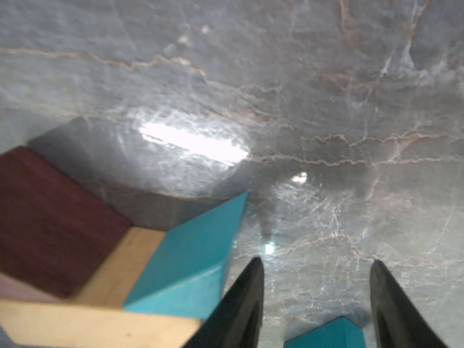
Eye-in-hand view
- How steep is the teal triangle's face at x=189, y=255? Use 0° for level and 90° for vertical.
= 87 degrees.
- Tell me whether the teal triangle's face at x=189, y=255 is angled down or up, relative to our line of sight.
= Up.
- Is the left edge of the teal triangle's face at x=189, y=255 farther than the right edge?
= Yes.
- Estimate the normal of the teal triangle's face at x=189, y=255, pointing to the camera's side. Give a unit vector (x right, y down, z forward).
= [-0.57, -0.71, -0.42]
